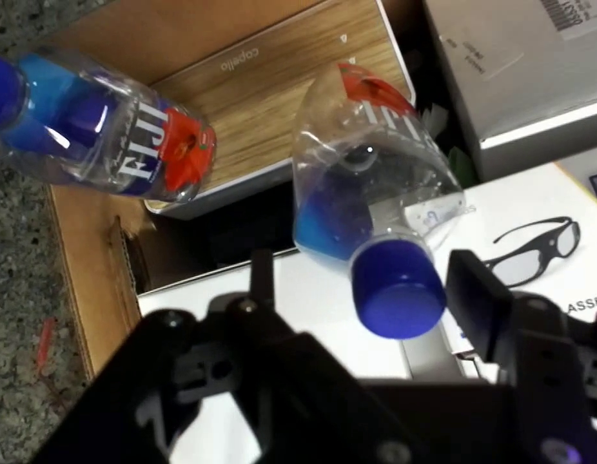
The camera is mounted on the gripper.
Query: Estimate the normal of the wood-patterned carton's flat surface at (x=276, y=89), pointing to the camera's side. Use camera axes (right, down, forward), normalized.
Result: [-0.21, 0.00, -0.98]
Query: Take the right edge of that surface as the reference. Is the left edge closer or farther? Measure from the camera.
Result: Farther
